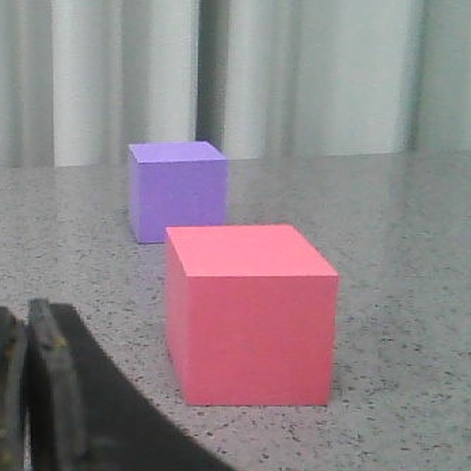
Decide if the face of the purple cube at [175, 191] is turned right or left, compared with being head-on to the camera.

Right.

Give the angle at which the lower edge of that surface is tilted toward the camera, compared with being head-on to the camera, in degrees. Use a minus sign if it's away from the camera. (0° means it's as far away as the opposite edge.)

-17

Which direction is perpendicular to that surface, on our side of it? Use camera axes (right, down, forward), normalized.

x=0.27, y=0.35, z=-0.90

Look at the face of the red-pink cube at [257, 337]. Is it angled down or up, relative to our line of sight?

Down.

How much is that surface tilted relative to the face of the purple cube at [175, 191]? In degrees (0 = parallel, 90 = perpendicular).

4°.

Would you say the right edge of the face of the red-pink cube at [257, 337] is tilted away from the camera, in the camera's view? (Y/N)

Y

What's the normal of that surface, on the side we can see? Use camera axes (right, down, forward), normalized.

x=0.19, y=0.35, z=-0.92

